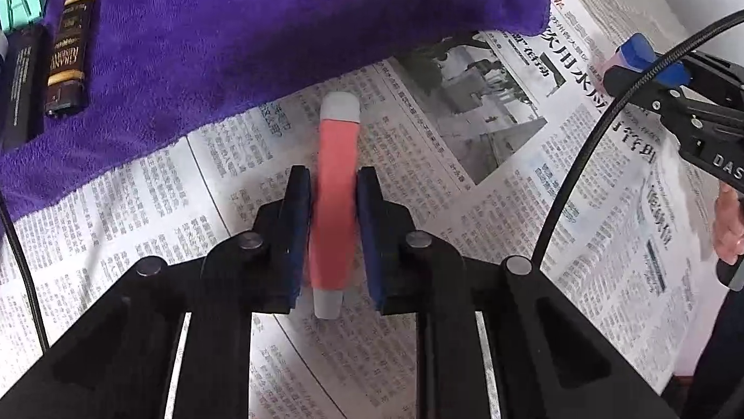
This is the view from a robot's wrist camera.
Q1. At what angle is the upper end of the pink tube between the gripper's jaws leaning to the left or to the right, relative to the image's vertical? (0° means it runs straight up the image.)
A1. 5° right

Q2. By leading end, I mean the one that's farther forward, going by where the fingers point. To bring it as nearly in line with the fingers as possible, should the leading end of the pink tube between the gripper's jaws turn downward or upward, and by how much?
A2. turn it 51° down

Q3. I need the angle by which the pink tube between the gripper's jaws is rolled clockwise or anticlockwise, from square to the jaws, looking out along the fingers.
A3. 6° clockwise

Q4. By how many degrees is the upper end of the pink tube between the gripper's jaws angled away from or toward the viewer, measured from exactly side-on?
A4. 5° away

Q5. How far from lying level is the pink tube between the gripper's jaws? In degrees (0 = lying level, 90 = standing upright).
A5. 5°

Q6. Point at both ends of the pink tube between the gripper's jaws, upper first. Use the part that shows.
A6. column 343, row 92 and column 325, row 319

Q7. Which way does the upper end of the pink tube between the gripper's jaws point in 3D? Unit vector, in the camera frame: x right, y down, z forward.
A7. x=0.05, y=-1.00, z=0.07

